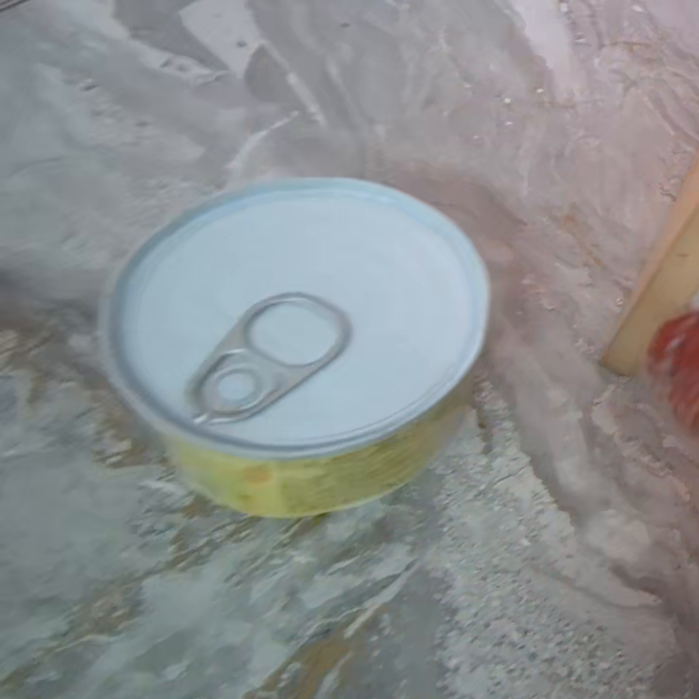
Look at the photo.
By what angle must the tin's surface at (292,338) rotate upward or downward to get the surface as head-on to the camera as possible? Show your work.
Normal (right, down, forward): (-0.06, -0.37, -0.93)
Result: turn it 22° down
